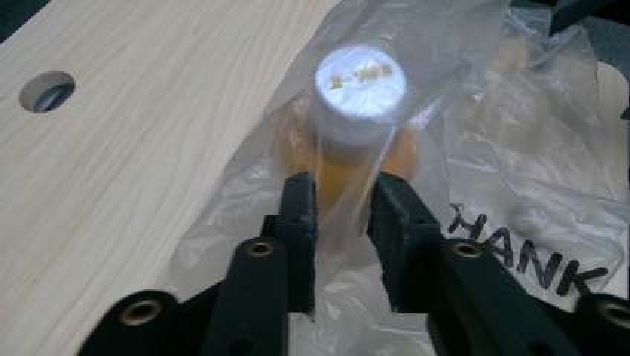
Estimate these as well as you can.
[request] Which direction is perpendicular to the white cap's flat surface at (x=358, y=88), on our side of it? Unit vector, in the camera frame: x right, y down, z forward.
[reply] [0.03, -0.36, -0.93]
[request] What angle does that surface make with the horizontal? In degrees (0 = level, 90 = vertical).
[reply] 4 deg.
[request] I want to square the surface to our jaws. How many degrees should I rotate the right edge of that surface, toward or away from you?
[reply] Turn it 2 deg toward me.
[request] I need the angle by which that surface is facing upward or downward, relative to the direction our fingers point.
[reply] 40 deg upward.
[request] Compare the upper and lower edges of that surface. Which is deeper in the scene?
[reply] The upper edge.
